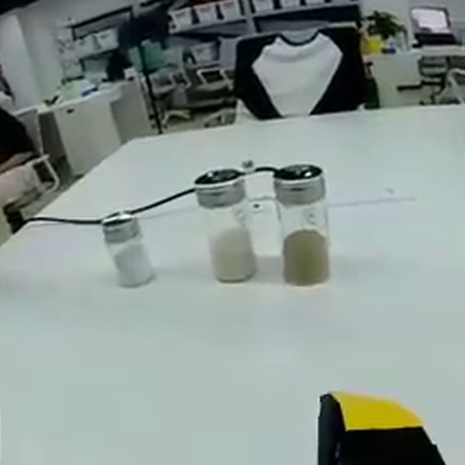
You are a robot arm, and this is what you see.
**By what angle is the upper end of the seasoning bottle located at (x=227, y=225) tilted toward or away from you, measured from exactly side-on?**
Toward me by 26 degrees.

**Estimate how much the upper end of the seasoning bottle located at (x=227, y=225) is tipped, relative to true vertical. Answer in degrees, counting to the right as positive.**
2

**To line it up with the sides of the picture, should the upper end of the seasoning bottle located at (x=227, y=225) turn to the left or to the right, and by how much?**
Turn it to the right by 9 degrees.

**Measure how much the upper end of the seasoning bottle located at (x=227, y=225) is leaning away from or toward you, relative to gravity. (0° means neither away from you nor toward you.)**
Away from me by 2 degrees.

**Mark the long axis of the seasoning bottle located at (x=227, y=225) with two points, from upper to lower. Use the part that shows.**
(x=218, y=169) and (x=235, y=282)

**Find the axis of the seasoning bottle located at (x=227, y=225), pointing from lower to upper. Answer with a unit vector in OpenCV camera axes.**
[-0.13, -0.89, -0.44]

